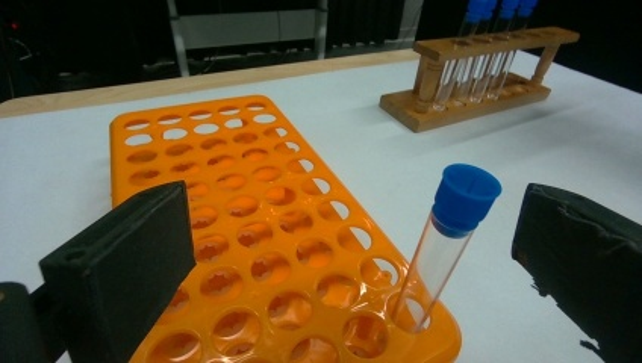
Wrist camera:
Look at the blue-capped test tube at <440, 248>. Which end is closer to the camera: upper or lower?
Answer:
the upper end
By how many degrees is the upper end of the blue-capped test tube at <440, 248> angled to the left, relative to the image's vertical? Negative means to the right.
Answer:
-25
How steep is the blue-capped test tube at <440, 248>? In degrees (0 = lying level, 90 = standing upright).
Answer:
87 deg
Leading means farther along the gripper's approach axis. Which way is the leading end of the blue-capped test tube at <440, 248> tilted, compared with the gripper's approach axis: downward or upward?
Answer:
downward
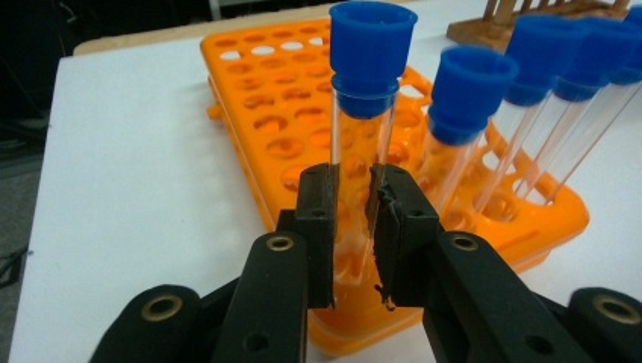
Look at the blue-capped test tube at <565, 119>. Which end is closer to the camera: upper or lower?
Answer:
the upper end
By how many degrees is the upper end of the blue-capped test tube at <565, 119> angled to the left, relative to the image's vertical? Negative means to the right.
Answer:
-29
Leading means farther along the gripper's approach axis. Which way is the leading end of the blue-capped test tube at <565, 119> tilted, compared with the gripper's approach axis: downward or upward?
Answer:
downward
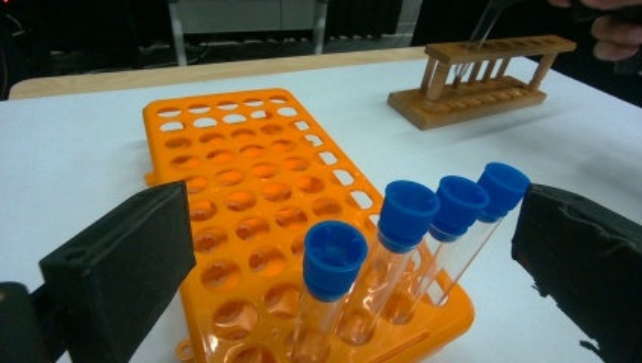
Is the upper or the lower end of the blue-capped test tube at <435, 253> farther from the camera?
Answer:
the lower end
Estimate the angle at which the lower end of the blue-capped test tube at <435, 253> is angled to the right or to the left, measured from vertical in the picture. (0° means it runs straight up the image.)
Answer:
28 deg to the left
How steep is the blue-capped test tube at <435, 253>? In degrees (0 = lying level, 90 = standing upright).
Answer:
86 deg
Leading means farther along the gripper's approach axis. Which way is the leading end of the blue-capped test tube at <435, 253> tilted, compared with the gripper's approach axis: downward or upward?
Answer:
downward
